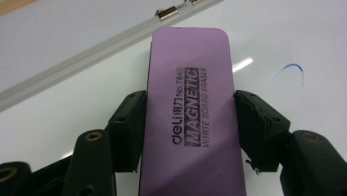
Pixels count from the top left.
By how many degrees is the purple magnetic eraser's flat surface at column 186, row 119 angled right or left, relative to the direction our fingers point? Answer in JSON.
{"direction": "none", "degrees": 0}
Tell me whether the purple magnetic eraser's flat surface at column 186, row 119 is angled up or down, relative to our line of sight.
up
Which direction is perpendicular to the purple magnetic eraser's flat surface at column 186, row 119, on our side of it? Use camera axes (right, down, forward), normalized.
(0.00, -0.35, -0.94)
